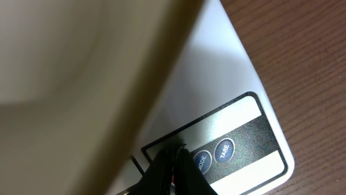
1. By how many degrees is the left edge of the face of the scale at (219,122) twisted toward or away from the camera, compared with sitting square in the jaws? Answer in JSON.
{"direction": "toward", "degrees": 3}
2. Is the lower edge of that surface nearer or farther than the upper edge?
Farther.
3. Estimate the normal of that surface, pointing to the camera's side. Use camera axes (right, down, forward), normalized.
(0.04, 0.13, -0.99)
